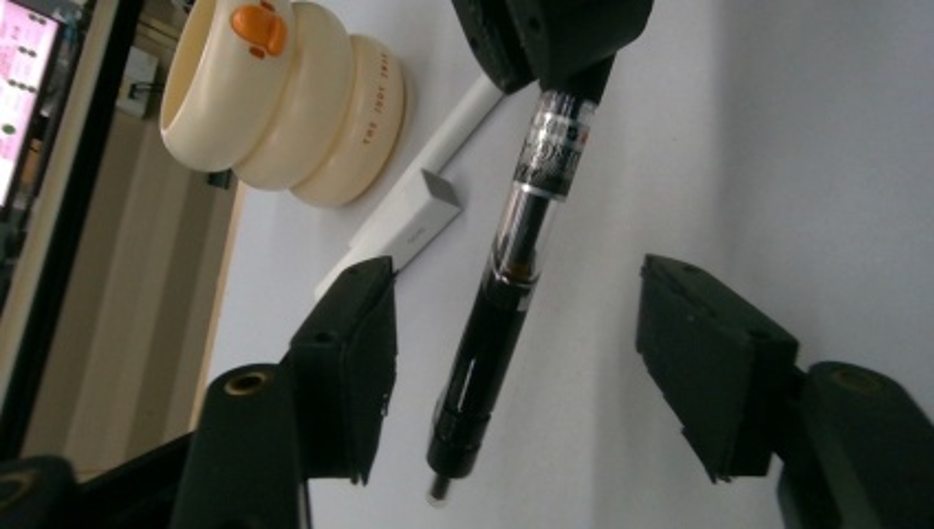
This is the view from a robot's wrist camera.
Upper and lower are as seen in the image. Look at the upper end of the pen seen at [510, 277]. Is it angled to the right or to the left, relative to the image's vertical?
Right
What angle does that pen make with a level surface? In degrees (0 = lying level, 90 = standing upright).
8°
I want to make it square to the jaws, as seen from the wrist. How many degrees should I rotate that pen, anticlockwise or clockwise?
Turn it anticlockwise by 16°
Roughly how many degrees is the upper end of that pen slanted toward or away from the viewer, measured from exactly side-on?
Toward by 17°
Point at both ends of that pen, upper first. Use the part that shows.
[583, 50] and [436, 503]
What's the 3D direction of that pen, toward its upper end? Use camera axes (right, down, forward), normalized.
x=0.28, y=-0.93, z=-0.23
